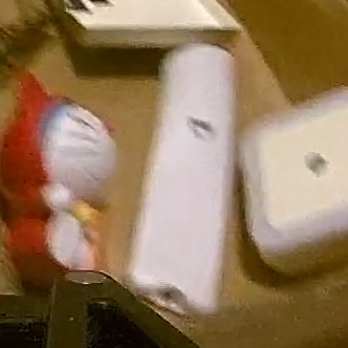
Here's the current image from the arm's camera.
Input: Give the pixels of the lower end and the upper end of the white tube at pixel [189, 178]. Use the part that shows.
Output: [166, 311] and [201, 43]
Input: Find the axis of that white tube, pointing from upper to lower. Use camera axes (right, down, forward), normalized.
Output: [-0.10, 0.77, -0.63]
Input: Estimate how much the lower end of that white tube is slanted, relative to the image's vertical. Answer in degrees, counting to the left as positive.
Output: 8
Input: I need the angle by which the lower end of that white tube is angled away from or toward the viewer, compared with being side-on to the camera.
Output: Toward by 40 degrees
